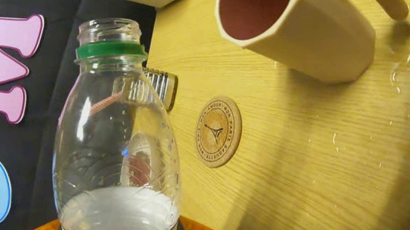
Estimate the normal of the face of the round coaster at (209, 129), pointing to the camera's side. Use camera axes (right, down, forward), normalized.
x=-0.84, y=-0.21, z=-0.51
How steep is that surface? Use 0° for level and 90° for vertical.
2°
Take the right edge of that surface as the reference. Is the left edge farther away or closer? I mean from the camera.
Farther away
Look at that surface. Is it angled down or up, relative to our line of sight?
Up
